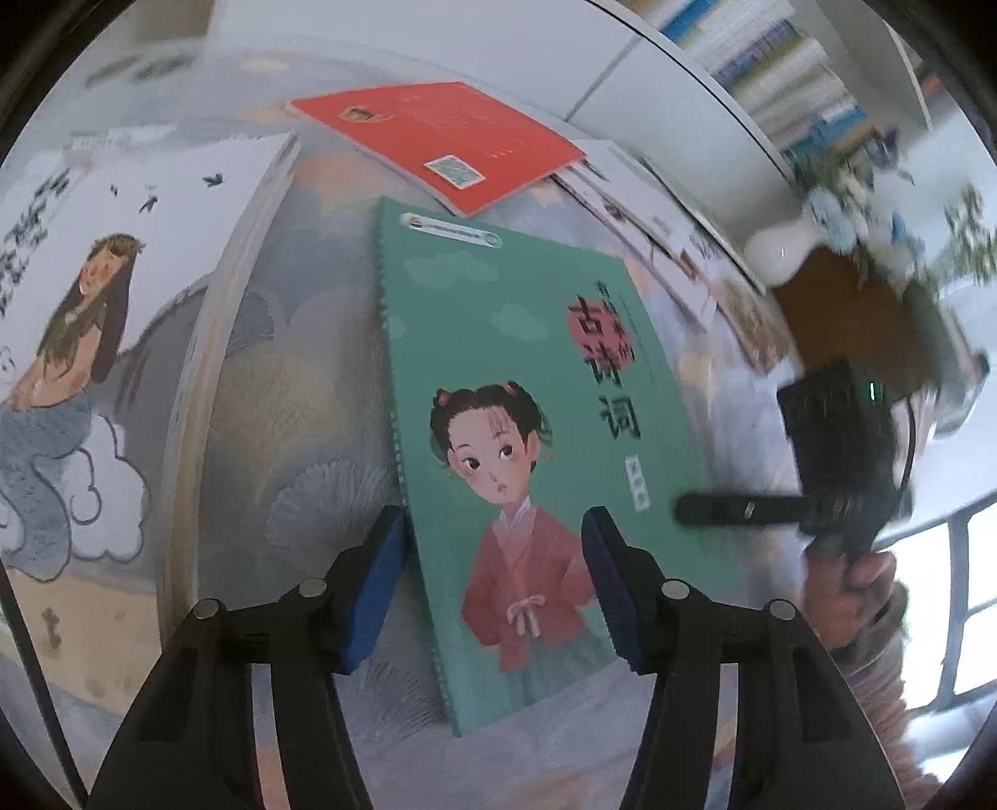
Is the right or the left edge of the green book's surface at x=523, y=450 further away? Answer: The right edge.
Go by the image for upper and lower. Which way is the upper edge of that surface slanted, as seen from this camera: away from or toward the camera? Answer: Away.
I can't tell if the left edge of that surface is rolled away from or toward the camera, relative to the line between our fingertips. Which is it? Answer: Toward.
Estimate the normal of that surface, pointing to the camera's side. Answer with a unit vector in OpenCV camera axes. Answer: (0.48, -0.37, -0.80)
